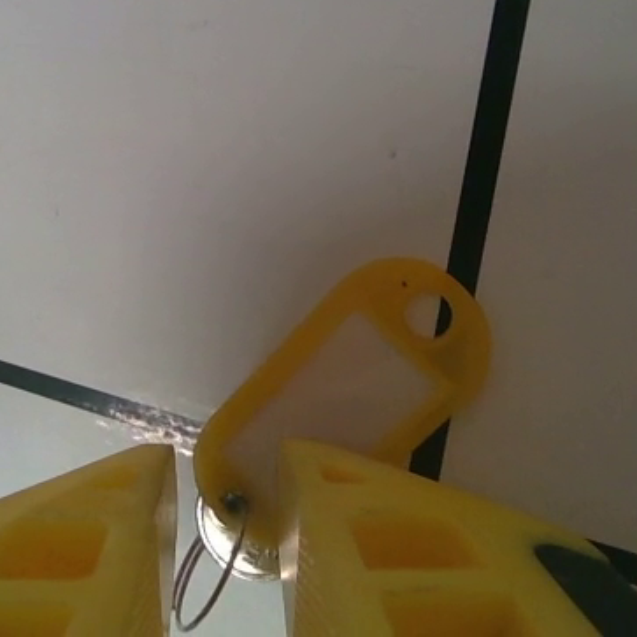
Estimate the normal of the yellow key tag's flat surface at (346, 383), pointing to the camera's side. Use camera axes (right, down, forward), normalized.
x=-0.23, y=0.21, z=-0.95
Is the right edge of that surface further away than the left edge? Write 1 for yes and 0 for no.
0
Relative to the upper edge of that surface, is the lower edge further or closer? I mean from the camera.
Further
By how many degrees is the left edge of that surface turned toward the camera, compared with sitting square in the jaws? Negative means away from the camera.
-21
